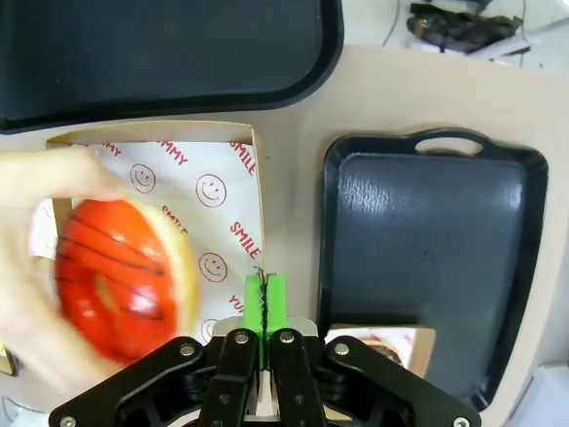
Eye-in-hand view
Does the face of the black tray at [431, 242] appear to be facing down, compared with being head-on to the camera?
Yes.
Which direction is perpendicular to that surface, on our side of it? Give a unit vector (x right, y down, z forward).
[-0.01, 0.20, -0.98]
